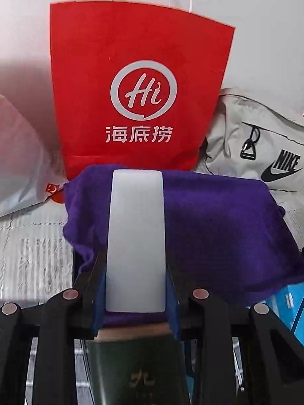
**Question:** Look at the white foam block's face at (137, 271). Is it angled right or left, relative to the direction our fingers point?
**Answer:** Right.

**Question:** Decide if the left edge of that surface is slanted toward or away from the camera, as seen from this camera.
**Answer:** Toward.

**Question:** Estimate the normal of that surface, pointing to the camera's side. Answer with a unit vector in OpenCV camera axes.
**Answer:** [0.21, -0.33, -0.92]

